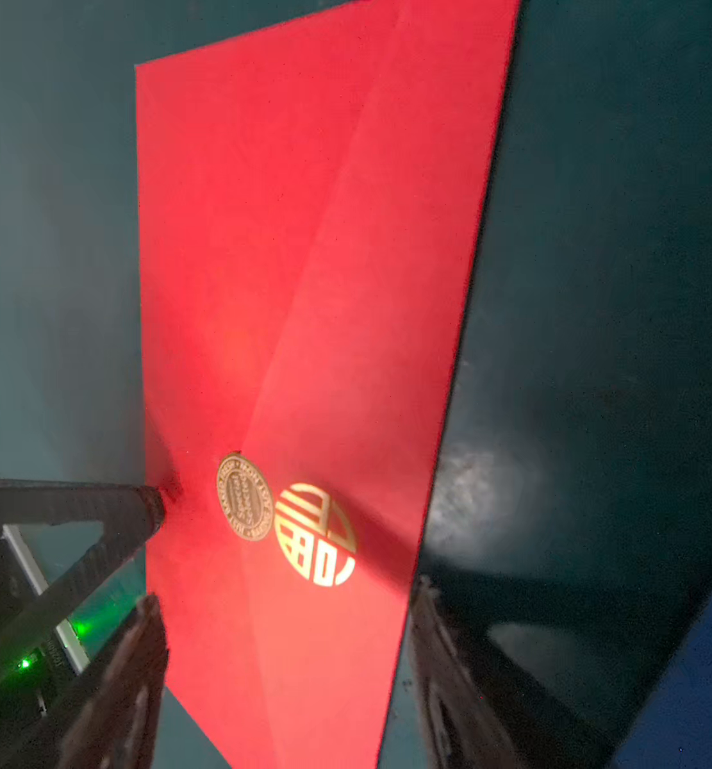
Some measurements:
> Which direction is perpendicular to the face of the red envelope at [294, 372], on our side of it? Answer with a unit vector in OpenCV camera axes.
[-0.51, 0.19, -0.84]
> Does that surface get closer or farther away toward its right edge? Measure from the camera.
Closer
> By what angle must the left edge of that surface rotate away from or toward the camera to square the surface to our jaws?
Turn it 41 degrees toward the camera
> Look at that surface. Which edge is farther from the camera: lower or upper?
The lower edge
